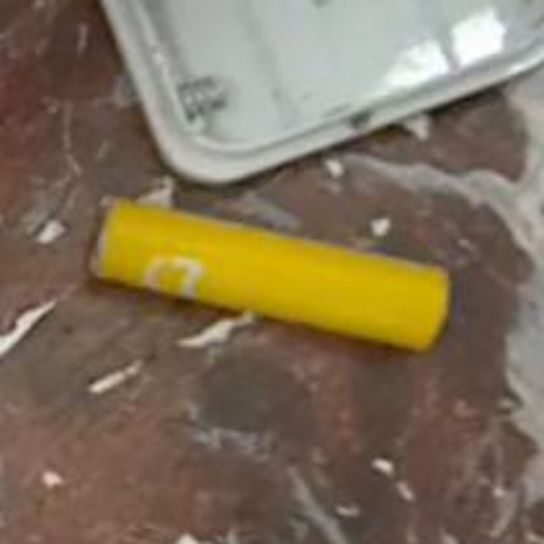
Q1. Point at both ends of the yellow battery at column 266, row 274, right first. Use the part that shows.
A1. column 444, row 314 and column 98, row 235

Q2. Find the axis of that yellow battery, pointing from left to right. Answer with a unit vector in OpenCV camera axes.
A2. x=0.97, y=0.23, z=0.13

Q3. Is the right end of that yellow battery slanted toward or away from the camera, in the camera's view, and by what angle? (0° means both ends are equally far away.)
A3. 7 degrees away.

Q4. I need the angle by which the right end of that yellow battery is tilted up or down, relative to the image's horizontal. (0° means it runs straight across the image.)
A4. 13 degrees down.

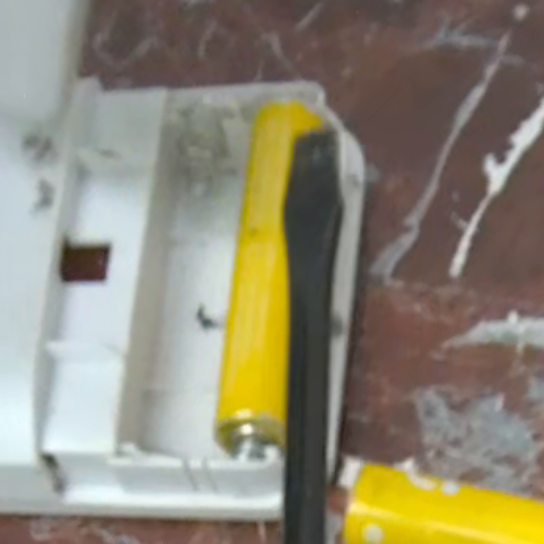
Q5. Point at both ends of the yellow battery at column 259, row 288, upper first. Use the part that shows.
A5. column 271, row 99 and column 247, row 455

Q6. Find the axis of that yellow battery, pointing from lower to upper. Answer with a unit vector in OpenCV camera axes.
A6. x=0.06, y=-0.77, z=0.63

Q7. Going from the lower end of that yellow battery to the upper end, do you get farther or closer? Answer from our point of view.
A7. Farther.

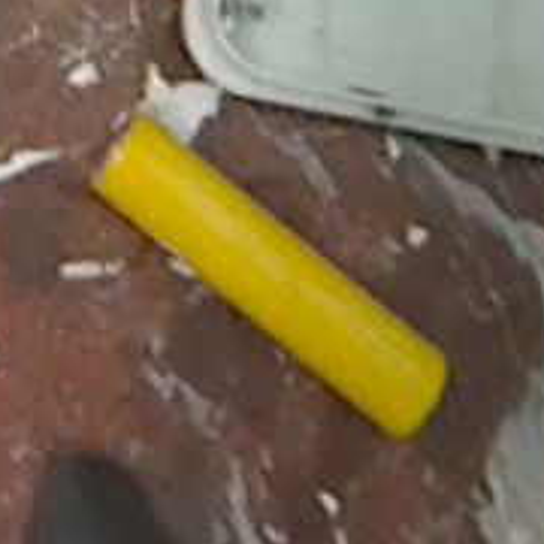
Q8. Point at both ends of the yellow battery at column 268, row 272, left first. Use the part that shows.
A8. column 113, row 145 and column 434, row 408

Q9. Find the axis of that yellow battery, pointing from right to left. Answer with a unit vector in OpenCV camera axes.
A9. x=-0.79, y=-0.56, z=-0.23

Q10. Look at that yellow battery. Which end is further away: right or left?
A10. Right.

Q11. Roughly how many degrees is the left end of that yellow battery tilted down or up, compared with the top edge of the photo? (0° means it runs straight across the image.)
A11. 39 degrees up.

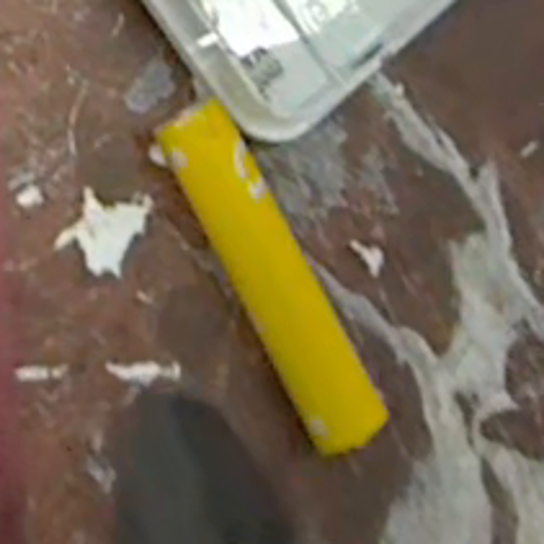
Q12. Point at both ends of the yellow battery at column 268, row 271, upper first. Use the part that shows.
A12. column 183, row 111 and column 361, row 444

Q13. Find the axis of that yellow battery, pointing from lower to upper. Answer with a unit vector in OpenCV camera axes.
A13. x=-0.49, y=-0.86, z=-0.15

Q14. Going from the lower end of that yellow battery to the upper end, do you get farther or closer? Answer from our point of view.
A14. Closer.

